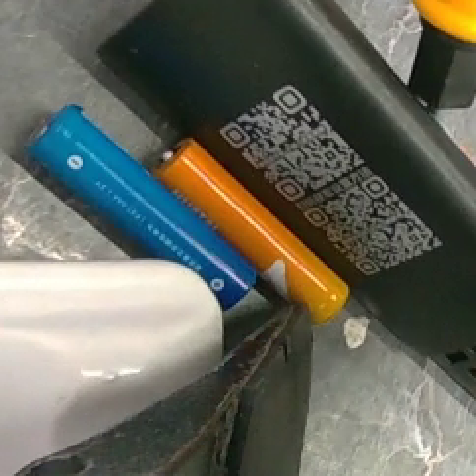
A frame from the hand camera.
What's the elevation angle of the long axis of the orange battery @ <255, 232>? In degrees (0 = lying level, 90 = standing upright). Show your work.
Ends: right <336, 312>; left <172, 150>
Axis, left to right (right, down, forward): [0.68, 0.68, 0.28]
Up: [0.46, -0.07, -0.89]
Result: 1°.

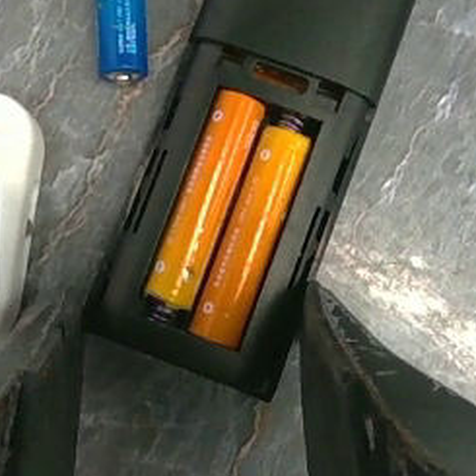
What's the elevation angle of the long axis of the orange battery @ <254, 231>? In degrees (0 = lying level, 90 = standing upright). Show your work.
Ends: lower <214, 342>; upper <294, 119>
Axis, upper to lower (right, down, forward): [-0.34, 0.94, -0.06]
Up: [0.06, -0.09, -0.99]
Result: 2°.

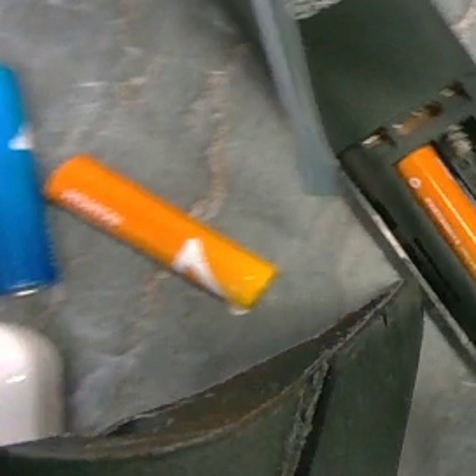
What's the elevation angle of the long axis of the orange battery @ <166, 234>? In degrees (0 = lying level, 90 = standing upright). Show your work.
Ends: right <264, 291>; left <55, 171>
Axis, left to right (right, down, forward): [0.83, 0.54, -0.16]
Up: [-0.10, -0.11, -0.99]
Result: 1°.

